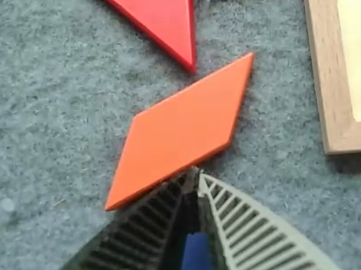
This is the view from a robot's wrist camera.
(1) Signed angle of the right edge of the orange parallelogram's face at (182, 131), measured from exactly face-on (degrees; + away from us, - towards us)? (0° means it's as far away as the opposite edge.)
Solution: -12
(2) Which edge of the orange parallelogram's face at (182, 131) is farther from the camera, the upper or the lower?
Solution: upper
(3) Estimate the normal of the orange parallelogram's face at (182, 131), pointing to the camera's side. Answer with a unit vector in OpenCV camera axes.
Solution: [-0.20, -0.19, -0.96]
